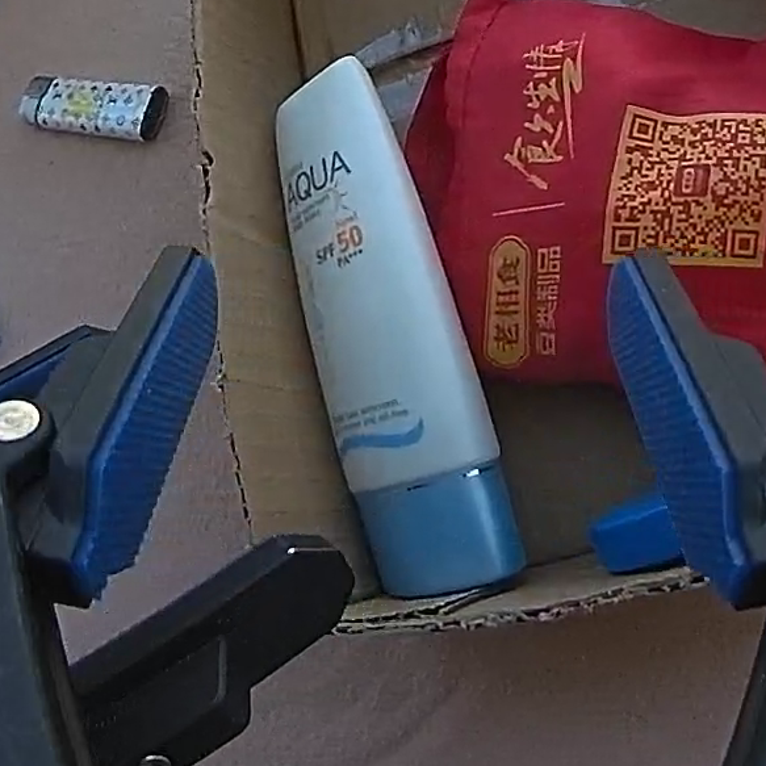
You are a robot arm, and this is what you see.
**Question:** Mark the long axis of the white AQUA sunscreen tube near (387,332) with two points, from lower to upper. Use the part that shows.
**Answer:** (466,595) and (315,64)

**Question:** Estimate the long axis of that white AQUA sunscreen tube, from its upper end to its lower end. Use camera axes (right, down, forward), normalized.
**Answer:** (0.26, 0.96, -0.11)

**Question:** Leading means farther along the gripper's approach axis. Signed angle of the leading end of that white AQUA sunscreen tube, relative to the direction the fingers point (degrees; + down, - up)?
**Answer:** -46

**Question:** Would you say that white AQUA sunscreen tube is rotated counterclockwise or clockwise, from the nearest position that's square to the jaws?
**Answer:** Counterclockwise

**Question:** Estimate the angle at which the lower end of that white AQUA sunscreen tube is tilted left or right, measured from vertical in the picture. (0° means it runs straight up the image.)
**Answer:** Right by 16 degrees

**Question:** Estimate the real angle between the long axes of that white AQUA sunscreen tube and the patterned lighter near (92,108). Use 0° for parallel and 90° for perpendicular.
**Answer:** 62 degrees

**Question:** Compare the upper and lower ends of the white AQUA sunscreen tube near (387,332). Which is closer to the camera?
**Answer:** Lower

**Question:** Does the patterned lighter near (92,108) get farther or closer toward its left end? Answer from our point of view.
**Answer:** Farther

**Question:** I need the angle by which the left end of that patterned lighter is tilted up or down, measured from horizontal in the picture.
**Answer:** Up by 5 degrees

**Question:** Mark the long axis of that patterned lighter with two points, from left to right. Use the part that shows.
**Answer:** (19,101) and (166,115)

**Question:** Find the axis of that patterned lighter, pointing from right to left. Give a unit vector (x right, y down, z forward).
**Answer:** (-0.88, -0.19, 0.42)

